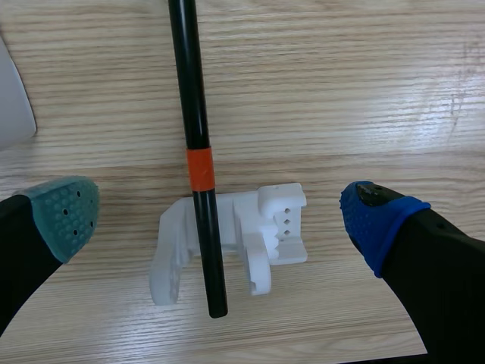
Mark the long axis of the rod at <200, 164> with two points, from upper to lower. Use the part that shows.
<180, 0> and <219, 317>
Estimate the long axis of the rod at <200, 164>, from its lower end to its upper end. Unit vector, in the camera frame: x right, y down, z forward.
x=-0.07, y=-0.94, z=-0.34
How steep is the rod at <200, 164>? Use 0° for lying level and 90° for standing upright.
5°
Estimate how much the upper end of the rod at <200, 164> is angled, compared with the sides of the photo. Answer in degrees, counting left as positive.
7
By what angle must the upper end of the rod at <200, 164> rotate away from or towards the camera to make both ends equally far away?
turn it 21° away from the camera
